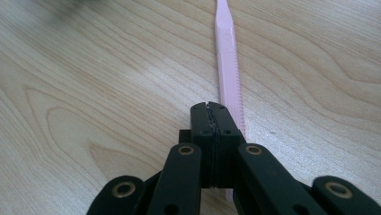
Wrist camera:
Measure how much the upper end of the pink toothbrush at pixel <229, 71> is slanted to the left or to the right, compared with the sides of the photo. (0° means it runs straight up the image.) Left by 8 deg
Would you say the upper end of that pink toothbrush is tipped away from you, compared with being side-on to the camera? Yep
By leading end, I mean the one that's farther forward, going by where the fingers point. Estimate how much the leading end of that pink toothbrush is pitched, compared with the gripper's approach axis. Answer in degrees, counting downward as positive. -55
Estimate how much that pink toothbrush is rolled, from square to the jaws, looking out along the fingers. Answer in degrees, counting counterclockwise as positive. 5
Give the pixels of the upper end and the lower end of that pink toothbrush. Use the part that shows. <219, 0> and <237, 136>
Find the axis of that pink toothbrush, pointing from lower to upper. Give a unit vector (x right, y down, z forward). [-0.06, -0.96, 0.29]
